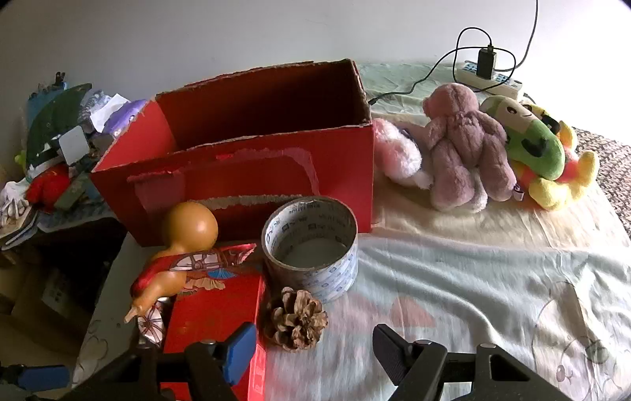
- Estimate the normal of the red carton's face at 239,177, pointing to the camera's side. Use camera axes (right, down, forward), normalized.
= x=0.00, y=0.68, z=-0.73
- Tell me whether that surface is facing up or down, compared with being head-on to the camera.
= Down.
